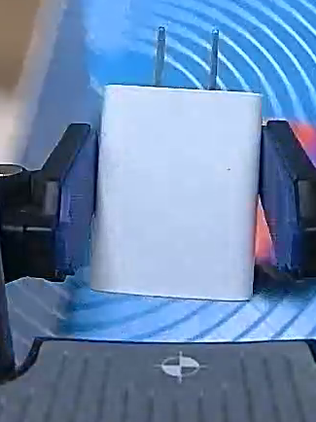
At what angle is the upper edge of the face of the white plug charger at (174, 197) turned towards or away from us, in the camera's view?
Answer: 0 deg.
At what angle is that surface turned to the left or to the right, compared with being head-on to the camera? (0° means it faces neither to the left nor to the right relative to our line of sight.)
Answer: To the left by 4 deg.
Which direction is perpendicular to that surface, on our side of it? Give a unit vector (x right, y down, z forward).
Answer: (-0.09, 0.02, -1.00)
